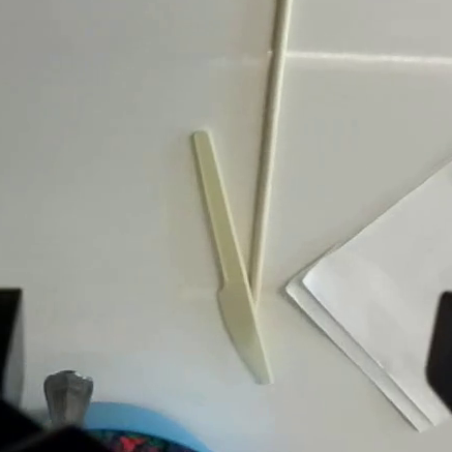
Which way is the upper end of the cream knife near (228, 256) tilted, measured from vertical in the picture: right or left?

Left

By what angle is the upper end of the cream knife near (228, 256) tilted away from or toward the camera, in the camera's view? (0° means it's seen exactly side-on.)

24 degrees toward

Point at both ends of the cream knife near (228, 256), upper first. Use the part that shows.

(199, 130) and (257, 385)

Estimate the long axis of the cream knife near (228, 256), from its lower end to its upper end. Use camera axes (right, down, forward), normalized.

[-0.20, -0.91, -0.36]

